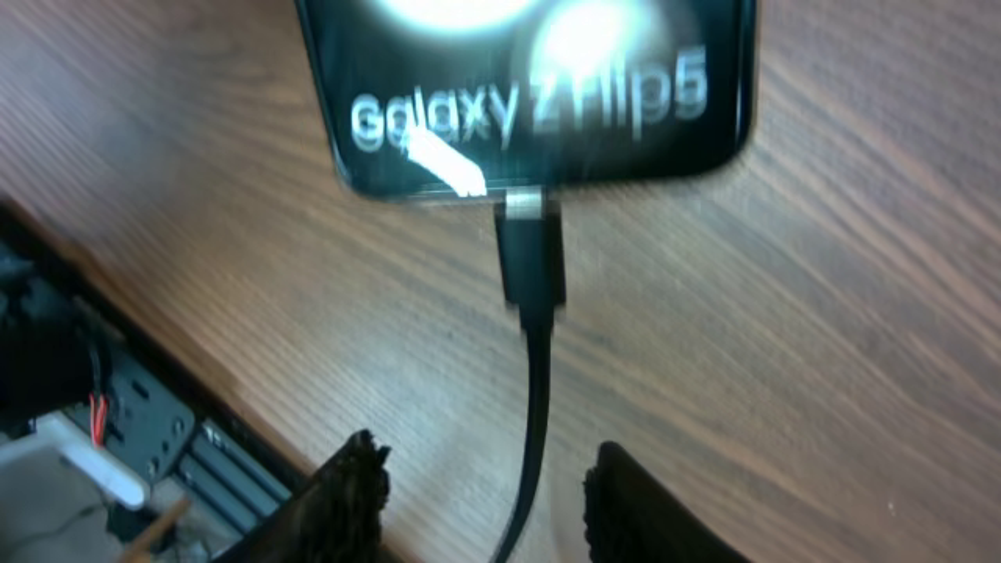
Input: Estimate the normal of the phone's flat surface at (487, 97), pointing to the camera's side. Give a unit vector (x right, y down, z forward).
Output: x=-0.27, y=0.33, z=-0.90
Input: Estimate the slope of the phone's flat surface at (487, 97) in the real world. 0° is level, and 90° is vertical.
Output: 12 degrees
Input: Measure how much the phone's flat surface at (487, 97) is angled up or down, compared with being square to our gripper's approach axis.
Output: up by 5 degrees
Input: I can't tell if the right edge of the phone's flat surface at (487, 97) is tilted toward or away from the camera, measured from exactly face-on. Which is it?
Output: toward the camera
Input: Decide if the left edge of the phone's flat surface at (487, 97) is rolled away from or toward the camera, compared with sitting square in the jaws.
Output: away from the camera
